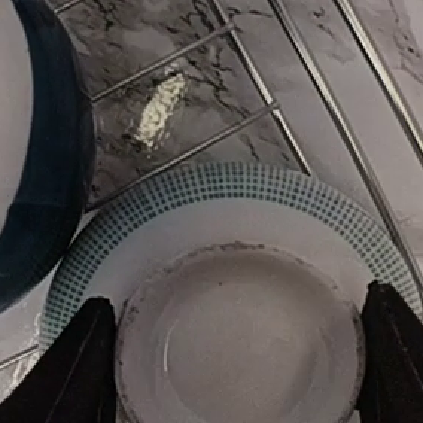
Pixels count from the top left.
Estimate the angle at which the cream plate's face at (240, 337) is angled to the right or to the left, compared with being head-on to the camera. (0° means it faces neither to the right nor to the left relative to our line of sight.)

5 degrees right

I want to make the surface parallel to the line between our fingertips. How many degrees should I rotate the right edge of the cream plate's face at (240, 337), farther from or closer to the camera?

turn it 3 degrees closer to the camera

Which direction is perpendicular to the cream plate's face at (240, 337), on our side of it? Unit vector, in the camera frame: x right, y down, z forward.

[0.03, 0.02, -1.00]

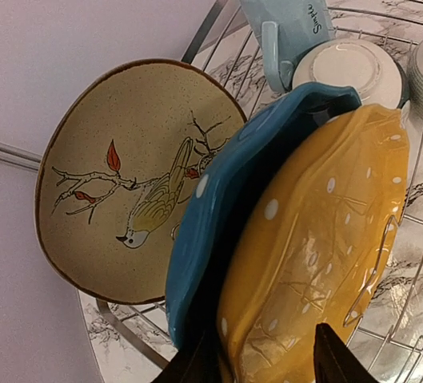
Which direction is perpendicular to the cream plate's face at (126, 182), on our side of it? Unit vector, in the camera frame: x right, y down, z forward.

[0.67, 0.24, -0.71]

